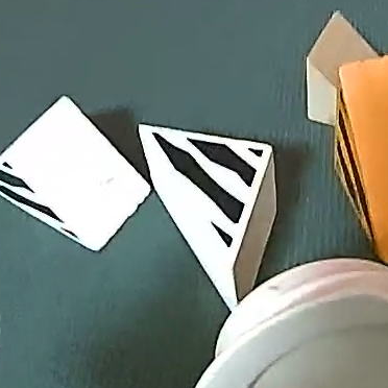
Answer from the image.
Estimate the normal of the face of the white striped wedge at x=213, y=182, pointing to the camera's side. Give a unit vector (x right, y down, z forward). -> [-0.13, -0.61, -0.78]
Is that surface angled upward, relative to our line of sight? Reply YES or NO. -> YES
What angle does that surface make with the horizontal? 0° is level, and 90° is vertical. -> 1 degree
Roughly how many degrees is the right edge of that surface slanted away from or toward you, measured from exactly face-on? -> 8 degrees toward
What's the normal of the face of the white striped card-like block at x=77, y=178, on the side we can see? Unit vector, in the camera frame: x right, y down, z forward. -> [0.45, -0.09, -0.89]
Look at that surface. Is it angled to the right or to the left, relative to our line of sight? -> Right
